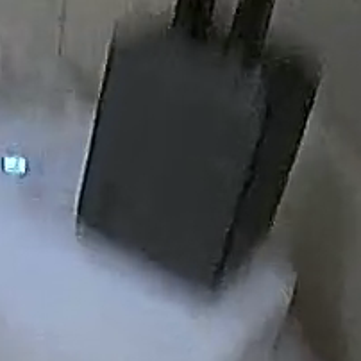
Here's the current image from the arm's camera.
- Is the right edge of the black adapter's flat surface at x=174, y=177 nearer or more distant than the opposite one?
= nearer
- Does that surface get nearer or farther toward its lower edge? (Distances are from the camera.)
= farther
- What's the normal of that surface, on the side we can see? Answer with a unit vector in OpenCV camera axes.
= [-0.36, 0.40, -0.84]
